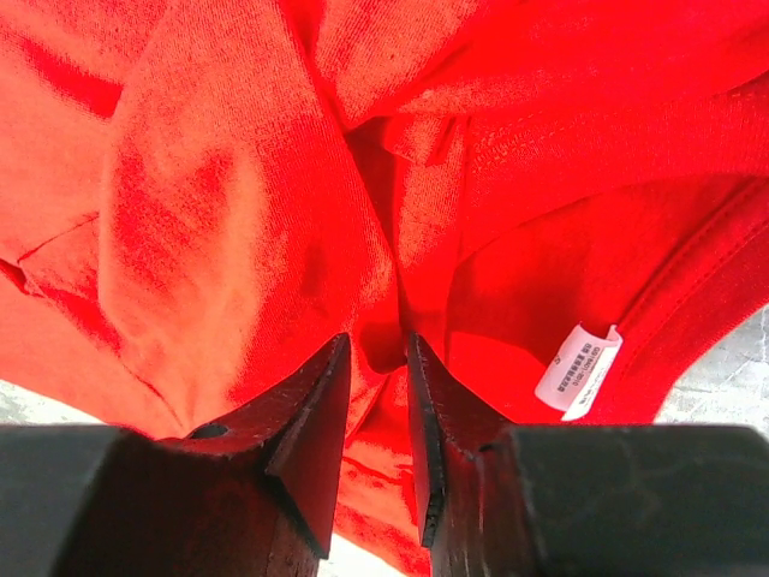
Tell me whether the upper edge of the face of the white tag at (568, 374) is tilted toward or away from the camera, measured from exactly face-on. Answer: toward
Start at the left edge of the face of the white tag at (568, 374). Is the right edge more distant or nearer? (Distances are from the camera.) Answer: nearer
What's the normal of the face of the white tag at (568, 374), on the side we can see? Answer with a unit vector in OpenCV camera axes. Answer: (-0.62, 0.15, -0.77)
